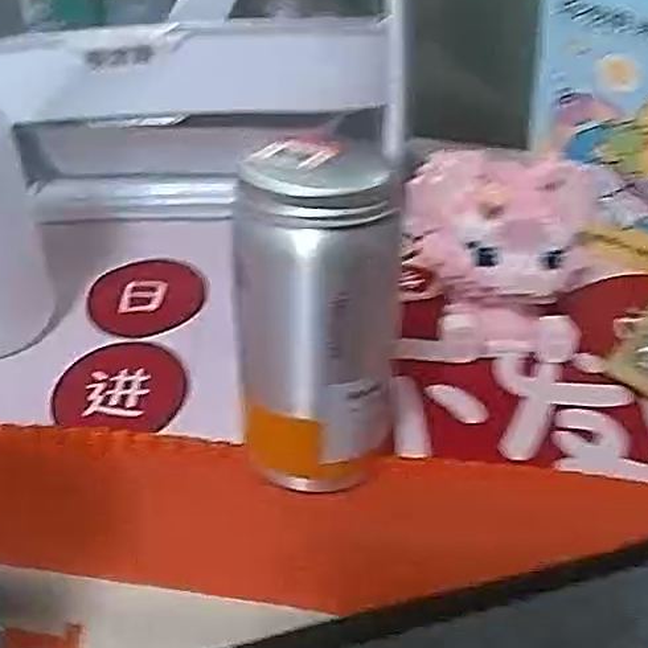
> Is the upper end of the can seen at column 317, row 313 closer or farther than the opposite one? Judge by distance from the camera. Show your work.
Ends: upper column 322, row 136; lower column 307, row 490
Axis, lower to upper (right, down, forward): x=0.06, y=-0.89, z=-0.46
Result: Closer
